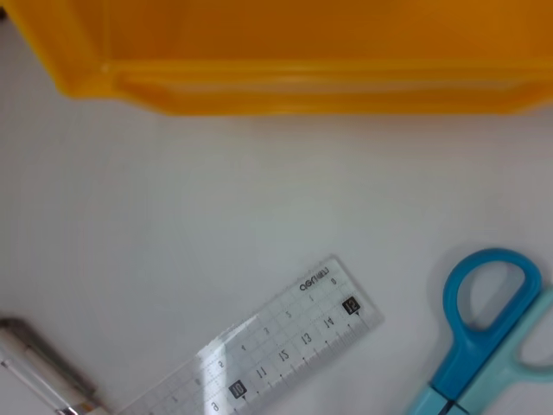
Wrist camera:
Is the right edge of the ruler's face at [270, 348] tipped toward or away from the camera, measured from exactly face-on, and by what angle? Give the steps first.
Normal (right, down, forward): [-0.10, -0.01, -1.00]
Result: 7° toward
